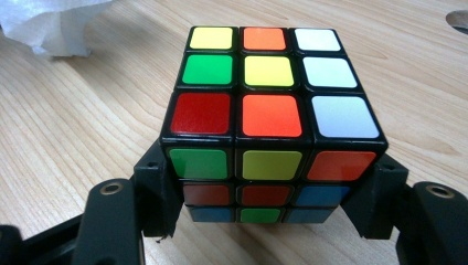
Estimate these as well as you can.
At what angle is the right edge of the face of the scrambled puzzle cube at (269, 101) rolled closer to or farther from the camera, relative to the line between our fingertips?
0 deg.
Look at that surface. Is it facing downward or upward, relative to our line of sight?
Up.
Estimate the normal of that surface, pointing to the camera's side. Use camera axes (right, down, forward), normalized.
(0.01, -0.58, -0.82)
